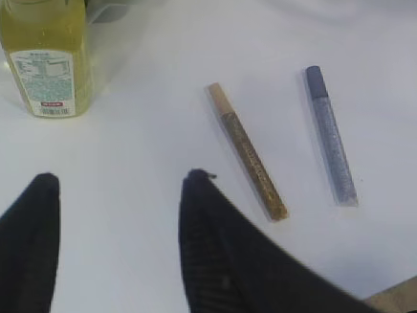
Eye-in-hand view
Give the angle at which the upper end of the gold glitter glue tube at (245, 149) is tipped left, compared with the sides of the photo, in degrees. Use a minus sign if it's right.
27

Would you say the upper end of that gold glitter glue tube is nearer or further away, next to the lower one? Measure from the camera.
further away

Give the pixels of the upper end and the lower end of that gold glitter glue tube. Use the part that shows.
(212, 84) and (281, 219)

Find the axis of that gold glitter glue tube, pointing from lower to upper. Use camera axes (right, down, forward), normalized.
(-0.40, -0.89, 0.22)

